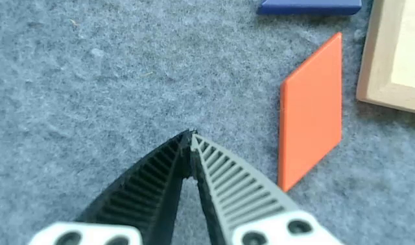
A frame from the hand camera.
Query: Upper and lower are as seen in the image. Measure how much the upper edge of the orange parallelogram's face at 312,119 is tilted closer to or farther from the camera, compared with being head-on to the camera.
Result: 0 deg
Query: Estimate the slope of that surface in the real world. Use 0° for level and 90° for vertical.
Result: 2 deg
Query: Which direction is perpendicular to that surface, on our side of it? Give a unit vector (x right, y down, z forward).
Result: [0.03, 0.02, -1.00]
